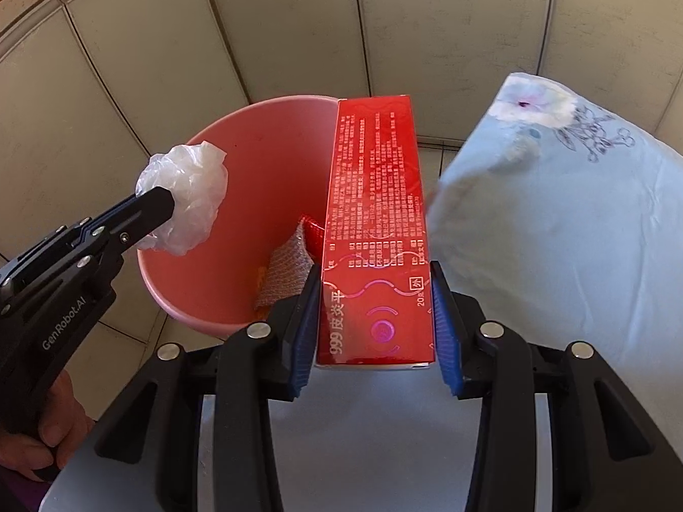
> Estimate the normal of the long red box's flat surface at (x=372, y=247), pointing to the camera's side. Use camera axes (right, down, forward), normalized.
x=-0.19, y=-0.40, z=-0.90
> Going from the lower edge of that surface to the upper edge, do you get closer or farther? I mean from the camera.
farther
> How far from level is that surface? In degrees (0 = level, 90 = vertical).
2 degrees
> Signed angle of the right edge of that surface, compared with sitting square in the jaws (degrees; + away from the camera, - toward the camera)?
-6
